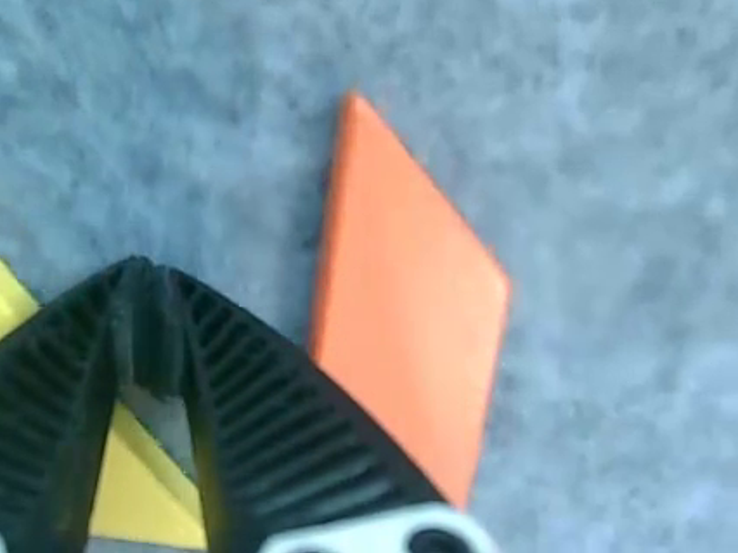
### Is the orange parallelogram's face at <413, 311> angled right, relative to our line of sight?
Yes.

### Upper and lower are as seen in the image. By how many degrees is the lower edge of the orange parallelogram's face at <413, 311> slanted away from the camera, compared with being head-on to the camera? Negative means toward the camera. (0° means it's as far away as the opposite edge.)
27

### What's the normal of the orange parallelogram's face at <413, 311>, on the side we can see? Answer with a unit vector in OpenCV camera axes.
x=0.20, y=0.40, z=-0.89

